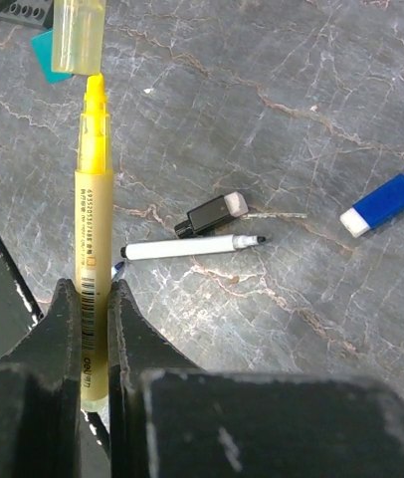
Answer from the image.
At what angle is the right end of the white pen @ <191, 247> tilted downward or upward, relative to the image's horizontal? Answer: upward by 5 deg
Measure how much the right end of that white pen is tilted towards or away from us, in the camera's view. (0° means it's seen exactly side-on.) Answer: towards us by 24 deg
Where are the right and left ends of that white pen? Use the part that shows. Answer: <265, 240> and <121, 253>
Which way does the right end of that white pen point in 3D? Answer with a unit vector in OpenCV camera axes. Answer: x=0.93, y=-0.10, z=-0.37
